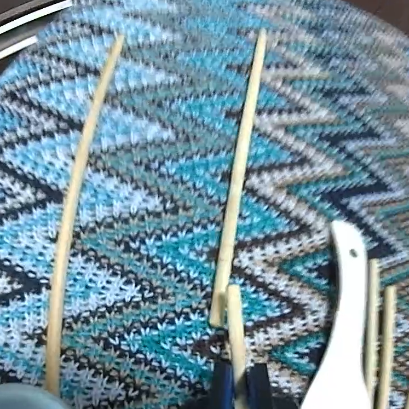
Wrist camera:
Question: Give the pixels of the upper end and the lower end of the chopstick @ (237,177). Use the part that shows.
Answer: (263,29) and (214,327)

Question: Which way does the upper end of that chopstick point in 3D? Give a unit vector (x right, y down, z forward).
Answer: x=0.17, y=-0.89, z=0.43

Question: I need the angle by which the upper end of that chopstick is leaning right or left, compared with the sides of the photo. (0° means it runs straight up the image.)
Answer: 9 deg right.

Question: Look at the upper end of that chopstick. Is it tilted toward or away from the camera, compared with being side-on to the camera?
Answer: Away from the camera.

